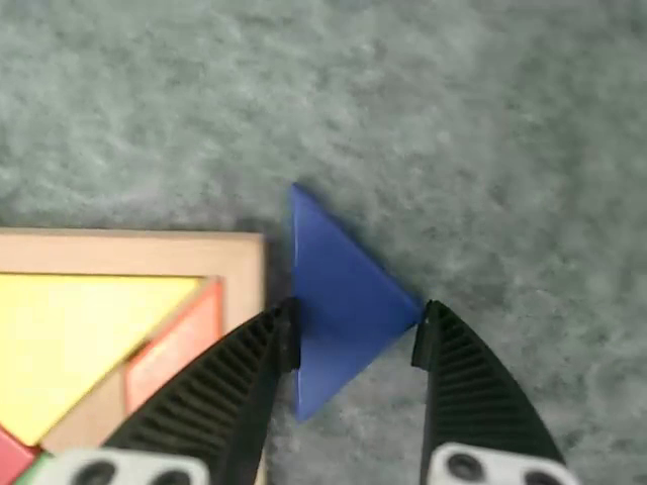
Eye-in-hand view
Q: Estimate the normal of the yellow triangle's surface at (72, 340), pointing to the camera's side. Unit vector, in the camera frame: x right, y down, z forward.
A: (0.00, 0.21, -0.98)
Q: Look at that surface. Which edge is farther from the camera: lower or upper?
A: lower
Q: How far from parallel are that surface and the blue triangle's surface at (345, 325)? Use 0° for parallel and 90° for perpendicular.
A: 2 degrees
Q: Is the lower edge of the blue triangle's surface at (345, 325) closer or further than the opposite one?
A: further
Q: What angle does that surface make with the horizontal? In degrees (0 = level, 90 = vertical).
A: 2 degrees
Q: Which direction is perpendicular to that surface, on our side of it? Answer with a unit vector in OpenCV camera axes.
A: (-0.02, 0.23, -0.97)
